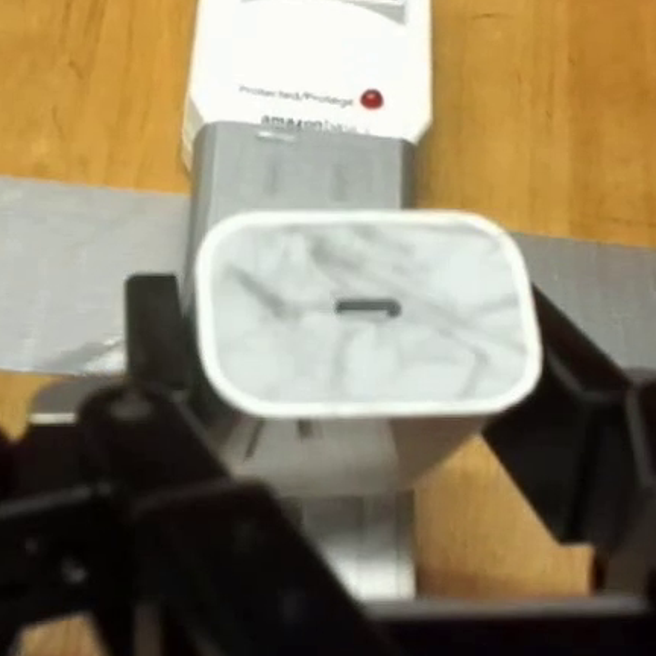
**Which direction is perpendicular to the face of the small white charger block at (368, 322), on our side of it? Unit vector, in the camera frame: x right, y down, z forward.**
x=0.11, y=-0.28, z=-0.95

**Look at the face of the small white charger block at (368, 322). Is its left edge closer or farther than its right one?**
Closer.

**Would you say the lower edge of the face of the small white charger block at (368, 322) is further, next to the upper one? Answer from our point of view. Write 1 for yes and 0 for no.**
0

